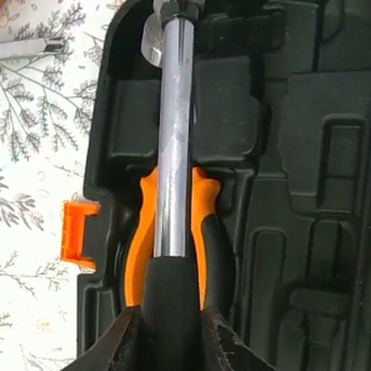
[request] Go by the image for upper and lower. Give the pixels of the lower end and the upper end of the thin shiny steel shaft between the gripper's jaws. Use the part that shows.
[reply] (171,257) and (178,17)
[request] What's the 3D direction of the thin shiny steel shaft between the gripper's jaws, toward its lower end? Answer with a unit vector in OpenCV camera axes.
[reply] x=-0.02, y=0.91, z=-0.41
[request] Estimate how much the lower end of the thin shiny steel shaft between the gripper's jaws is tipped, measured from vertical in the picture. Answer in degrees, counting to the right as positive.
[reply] -2
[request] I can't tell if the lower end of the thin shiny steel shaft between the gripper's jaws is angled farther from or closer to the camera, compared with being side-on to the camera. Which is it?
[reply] closer to the camera
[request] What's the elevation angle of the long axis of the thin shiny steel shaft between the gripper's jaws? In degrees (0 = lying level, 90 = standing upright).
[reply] 17°
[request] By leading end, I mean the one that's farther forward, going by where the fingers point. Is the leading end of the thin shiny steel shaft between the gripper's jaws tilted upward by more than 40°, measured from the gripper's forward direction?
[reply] no
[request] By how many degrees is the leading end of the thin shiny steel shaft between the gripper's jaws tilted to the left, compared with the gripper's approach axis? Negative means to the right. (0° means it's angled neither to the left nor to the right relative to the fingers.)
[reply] -2
